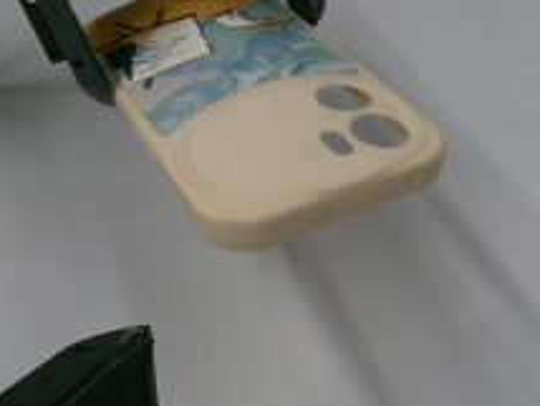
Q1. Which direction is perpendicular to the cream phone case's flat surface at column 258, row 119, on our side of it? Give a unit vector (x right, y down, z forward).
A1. (-0.15, -0.75, -0.65)

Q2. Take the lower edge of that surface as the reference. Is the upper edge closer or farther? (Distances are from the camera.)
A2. farther

